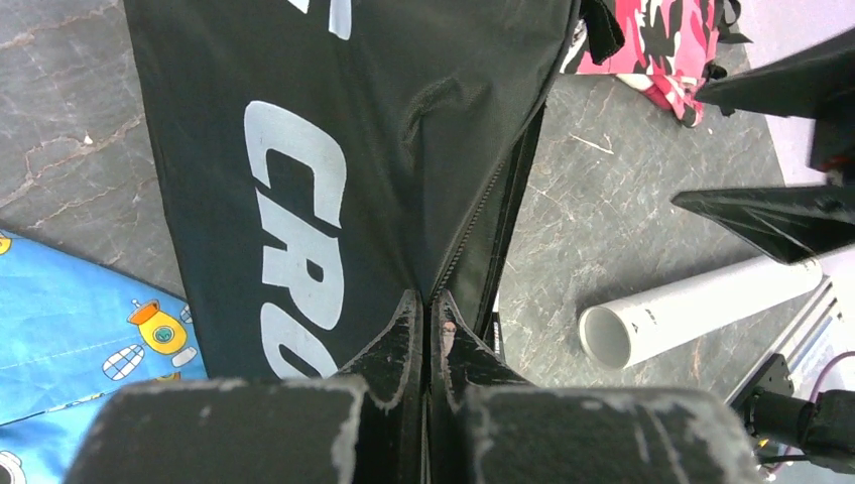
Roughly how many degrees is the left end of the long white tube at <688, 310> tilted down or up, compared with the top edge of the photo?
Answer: 20 degrees down
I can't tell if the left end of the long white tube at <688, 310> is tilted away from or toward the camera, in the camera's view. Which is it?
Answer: toward the camera
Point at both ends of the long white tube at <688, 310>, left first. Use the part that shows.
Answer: <583, 348> and <817, 263>
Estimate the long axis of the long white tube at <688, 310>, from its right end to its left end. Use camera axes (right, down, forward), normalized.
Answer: x=-0.89, y=0.15, z=-0.44
